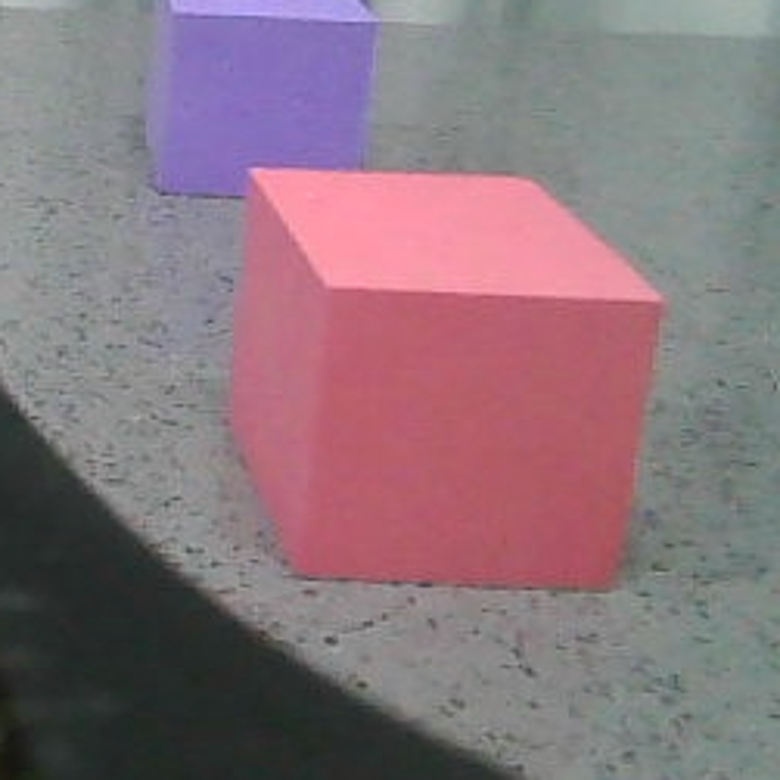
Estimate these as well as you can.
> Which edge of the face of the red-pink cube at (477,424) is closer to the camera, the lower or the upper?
upper
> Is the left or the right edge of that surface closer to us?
left
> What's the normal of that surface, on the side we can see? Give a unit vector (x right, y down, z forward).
x=0.25, y=0.47, z=-0.85
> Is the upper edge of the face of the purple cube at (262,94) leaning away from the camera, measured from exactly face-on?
no
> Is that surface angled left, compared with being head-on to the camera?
no
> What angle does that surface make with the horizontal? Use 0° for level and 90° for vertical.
89 degrees
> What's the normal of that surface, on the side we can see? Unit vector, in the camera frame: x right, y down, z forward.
x=0.21, y=0.48, z=-0.85
